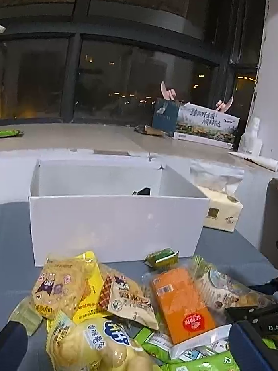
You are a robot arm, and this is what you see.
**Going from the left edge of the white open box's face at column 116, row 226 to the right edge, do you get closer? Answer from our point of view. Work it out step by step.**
Normal (right, down, forward): [0.30, 0.38, -0.87]
Result: no

